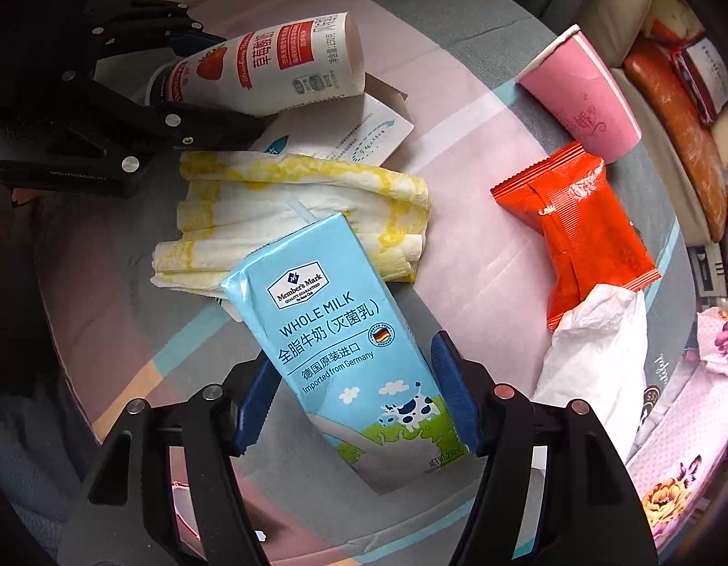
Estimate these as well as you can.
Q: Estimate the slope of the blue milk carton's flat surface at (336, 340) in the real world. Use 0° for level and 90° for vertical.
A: 6°.
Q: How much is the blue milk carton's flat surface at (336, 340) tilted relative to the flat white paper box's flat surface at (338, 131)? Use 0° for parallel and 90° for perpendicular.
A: 3°.
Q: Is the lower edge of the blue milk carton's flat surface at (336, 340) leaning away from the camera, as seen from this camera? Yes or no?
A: Yes.
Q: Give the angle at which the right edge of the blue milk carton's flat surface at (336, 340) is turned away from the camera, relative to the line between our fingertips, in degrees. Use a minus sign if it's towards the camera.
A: 3
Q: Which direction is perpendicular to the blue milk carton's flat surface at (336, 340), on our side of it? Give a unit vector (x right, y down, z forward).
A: (0.07, 0.08, -0.99)
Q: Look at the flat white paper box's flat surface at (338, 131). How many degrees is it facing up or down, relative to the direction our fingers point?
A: Up by 16°.
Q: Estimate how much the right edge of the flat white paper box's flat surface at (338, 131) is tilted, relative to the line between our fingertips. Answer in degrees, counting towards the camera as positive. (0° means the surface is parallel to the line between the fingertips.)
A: -2
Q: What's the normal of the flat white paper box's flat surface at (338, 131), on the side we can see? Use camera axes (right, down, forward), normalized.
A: (0.05, 0.04, -1.00)
